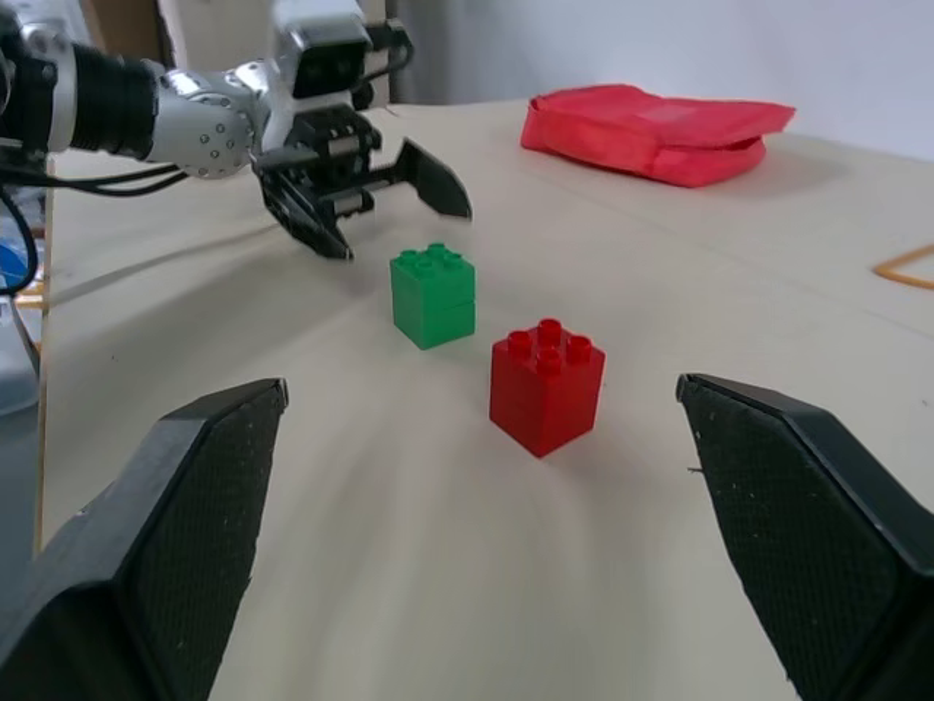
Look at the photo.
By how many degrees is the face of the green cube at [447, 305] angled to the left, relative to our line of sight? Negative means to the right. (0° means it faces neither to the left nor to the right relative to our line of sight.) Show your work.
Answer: Normal (right, down, forward): [0.52, 0.43, -0.74]
Result: -32
